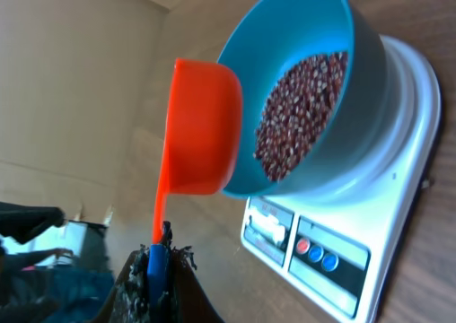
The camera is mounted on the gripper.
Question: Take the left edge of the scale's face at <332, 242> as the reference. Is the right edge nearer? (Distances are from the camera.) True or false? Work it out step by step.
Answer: Normal (right, down, forward): [-0.83, -0.13, -0.54]
Result: True

